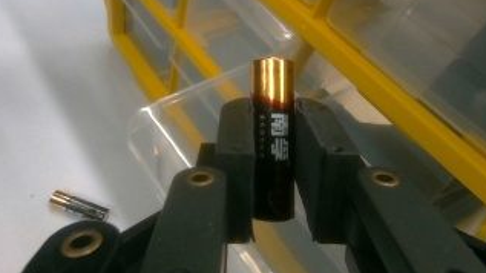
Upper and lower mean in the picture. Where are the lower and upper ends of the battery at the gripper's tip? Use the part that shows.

(275, 220) and (273, 57)

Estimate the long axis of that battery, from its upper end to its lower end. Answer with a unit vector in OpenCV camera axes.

[0.00, 1.00, -0.04]

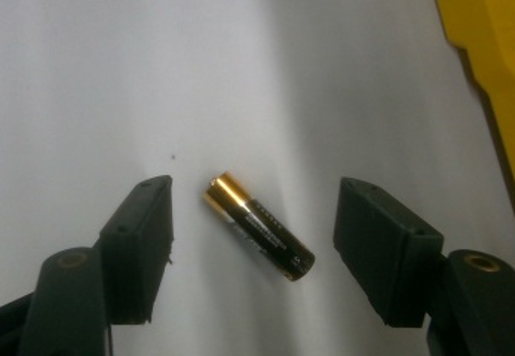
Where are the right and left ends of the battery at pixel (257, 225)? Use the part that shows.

(307, 271) and (211, 181)

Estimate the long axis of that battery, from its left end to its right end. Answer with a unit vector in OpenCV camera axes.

[0.74, 0.68, -0.01]

